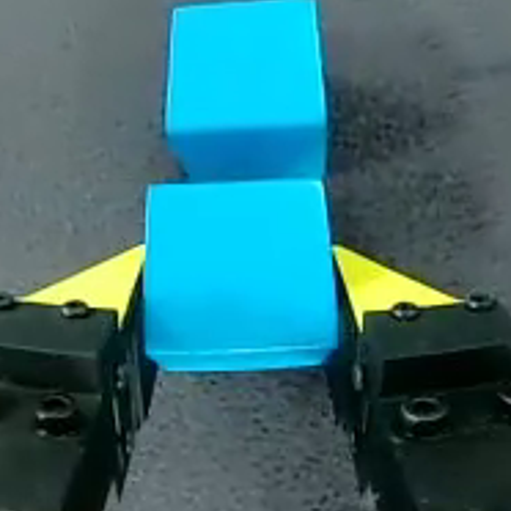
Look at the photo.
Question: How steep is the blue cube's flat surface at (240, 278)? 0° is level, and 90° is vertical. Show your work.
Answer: Normal (right, down, forward): [-0.03, -0.29, -0.96]
Up: [-0.09, -0.21, -0.97]
Result: 6°.

